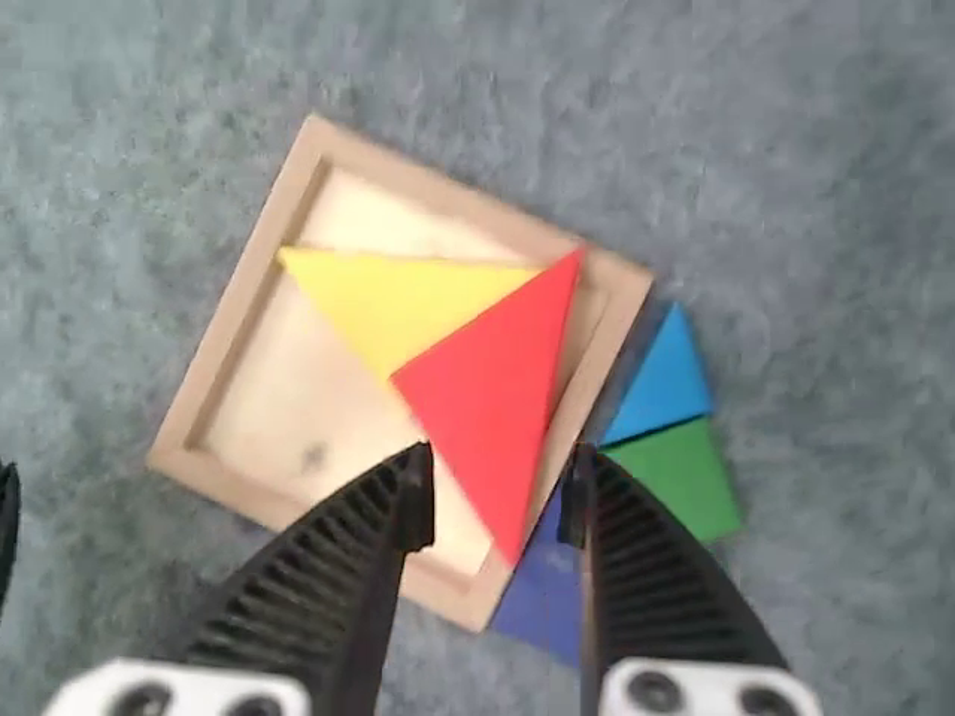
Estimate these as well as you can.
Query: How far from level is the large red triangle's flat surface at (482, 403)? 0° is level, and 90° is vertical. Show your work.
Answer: Normal (right, down, forward): x=-0.14, y=-0.07, z=-0.99
Up: x=-0.08, y=-0.03, z=-1.00
Result: 4 degrees
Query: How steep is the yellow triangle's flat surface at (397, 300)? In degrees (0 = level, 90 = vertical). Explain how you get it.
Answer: Normal (right, down, forward): x=-0.14, y=-0.01, z=-0.99
Up: x=-0.08, y=-0.03, z=-1.00
Result: 4 degrees
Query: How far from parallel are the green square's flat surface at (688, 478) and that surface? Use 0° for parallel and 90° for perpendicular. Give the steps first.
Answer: Normal (right, down, forward): x=-0.10, y=0.00, z=-0.99
Other normal: x=-0.14, y=-0.01, z=-0.99
Result: 2 degrees
